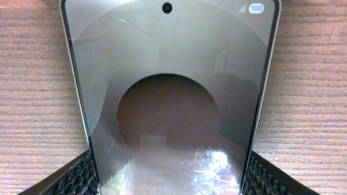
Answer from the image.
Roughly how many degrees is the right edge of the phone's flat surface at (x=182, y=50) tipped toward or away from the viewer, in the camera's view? away by 4°
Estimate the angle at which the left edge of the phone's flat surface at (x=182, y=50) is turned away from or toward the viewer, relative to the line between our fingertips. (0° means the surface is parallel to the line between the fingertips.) toward by 1°
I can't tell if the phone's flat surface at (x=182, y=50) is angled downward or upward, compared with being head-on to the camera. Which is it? down
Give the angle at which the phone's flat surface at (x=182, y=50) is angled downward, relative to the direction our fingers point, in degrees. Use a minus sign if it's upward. 1
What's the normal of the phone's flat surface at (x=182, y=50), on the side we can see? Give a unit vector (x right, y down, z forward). [0.01, 0.46, -0.89]
